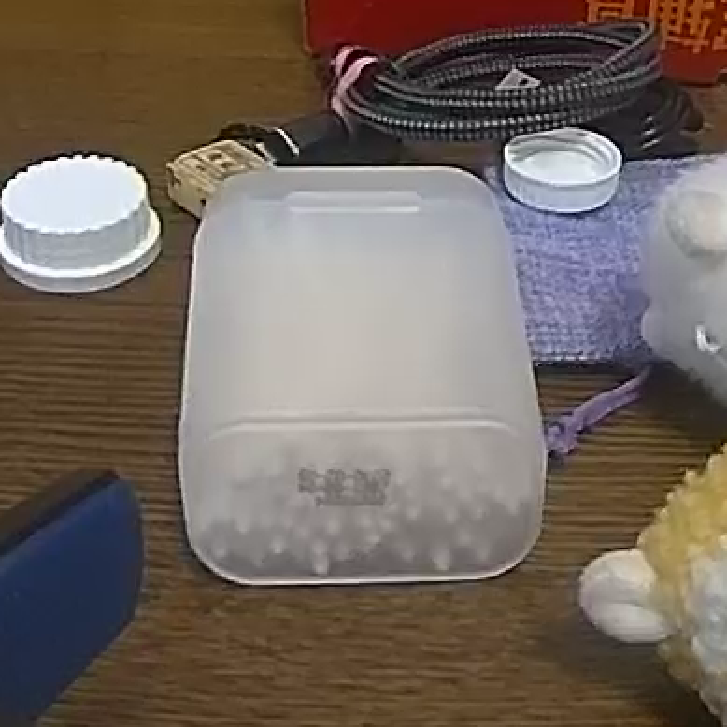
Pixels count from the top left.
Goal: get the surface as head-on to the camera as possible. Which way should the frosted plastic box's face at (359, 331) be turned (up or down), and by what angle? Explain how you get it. Normal (right, down, forward): [0.04, -0.71, -0.71]
Result: turn it 46 degrees down
